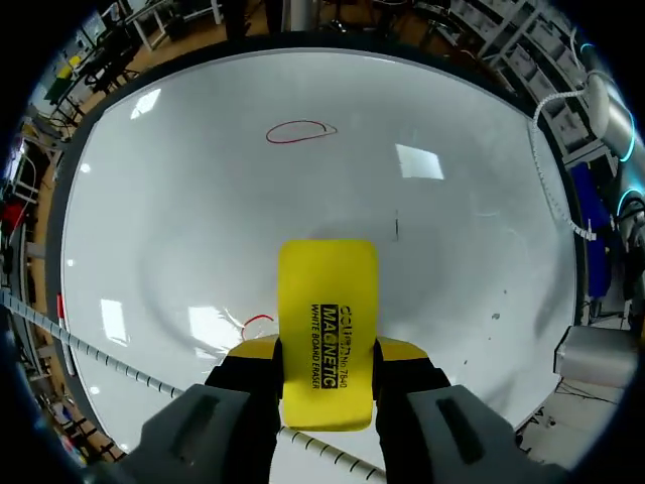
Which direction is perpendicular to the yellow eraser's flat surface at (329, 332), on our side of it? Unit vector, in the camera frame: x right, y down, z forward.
x=-0.01, y=-0.22, z=-0.98
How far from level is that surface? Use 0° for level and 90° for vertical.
6°
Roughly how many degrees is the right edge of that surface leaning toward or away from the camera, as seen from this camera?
1° away
